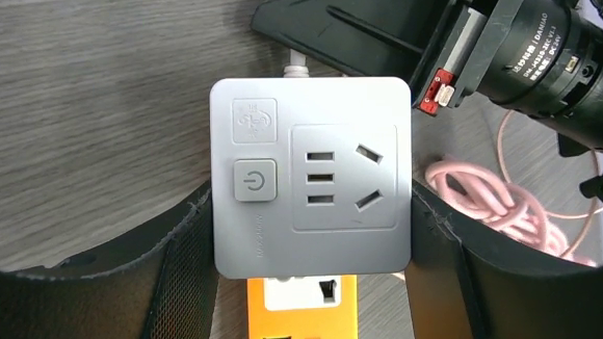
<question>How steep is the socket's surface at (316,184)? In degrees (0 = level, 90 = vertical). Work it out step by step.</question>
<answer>Normal (right, down, forward): x=0.00, y=0.12, z=-0.99
Up: x=0.58, y=0.09, z=-0.81
Result: 36°</answer>
